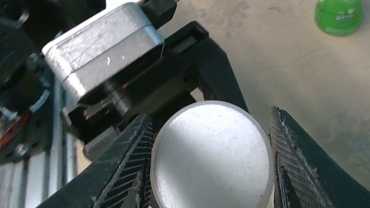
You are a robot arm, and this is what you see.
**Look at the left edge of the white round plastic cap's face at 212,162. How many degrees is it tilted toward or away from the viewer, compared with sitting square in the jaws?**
1 deg away from the viewer.

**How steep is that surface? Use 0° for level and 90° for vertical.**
17 deg.

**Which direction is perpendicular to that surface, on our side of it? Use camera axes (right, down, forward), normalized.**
x=-0.11, y=-0.27, z=-0.96

